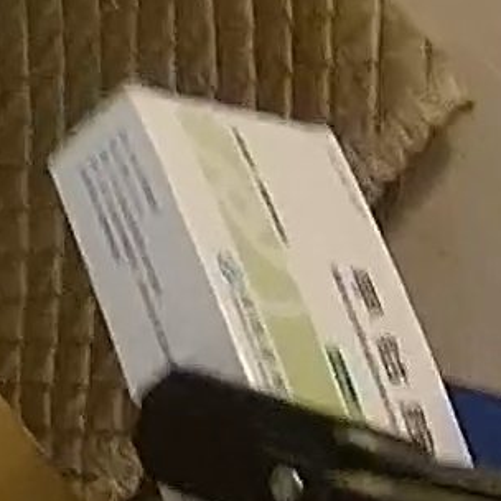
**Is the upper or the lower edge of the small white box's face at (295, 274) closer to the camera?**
Lower.

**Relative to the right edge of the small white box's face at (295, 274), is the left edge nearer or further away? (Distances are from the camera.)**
Nearer.

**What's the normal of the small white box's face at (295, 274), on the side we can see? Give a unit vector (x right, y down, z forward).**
(0.71, -0.51, -0.49)

